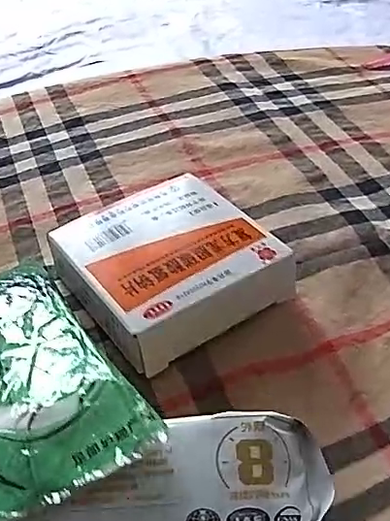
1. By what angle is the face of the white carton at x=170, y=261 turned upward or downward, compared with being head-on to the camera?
48° upward
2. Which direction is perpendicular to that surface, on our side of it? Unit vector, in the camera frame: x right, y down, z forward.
(-0.03, -0.74, -0.67)
